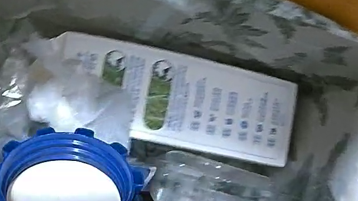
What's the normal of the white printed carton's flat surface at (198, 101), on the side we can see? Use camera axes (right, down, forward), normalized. [0.22, -0.09, -0.97]
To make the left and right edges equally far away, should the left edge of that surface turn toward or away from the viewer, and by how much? turn it away from the viewer by 16 degrees
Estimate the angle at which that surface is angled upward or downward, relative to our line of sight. upward by 5 degrees
